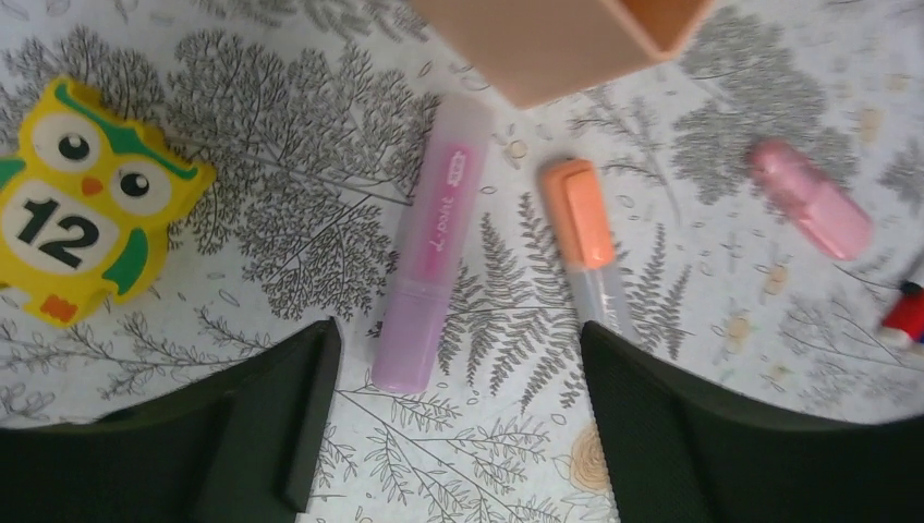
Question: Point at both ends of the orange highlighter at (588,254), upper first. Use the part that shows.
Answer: (559,163) and (617,348)

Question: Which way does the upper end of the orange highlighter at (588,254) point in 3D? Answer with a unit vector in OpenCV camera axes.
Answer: x=-0.36, y=-0.89, z=-0.29

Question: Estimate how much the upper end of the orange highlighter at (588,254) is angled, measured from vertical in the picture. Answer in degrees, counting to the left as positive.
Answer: 17

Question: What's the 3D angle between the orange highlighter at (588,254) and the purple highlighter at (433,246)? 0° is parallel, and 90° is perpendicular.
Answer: 38 deg

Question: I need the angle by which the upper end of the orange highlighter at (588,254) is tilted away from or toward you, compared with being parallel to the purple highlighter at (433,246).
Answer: toward by 24 deg

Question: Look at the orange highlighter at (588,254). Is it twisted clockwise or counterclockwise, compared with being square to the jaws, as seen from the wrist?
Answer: CCW

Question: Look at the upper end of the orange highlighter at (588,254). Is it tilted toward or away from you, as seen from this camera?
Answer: toward

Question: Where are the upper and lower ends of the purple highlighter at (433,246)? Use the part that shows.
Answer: (470,98) and (397,392)

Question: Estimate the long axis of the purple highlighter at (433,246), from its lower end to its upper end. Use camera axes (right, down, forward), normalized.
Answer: x=0.24, y=-0.97, z=-0.03

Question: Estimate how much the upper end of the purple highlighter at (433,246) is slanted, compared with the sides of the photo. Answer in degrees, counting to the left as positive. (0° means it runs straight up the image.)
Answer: -14

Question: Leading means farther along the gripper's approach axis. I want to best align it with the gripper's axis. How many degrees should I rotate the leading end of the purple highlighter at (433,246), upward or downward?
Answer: turn it down by 42 deg

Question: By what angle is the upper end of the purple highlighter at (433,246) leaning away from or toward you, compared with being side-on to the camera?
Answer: toward by 1 deg

